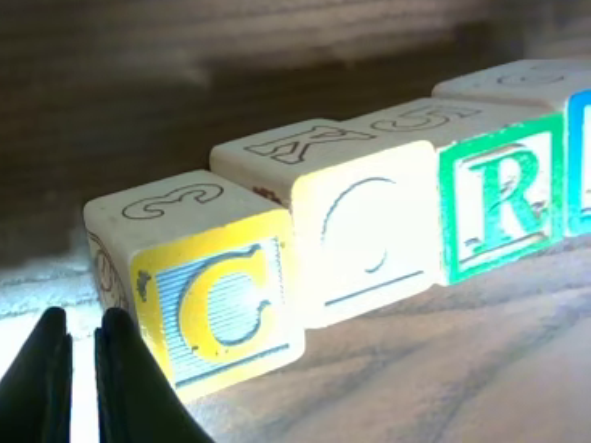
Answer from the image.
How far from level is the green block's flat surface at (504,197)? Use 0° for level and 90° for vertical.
3°
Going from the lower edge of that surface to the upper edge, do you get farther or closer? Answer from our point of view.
Closer
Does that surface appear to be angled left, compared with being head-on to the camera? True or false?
False
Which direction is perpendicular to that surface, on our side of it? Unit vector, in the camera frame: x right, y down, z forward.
x=0.57, y=0.24, z=-0.79
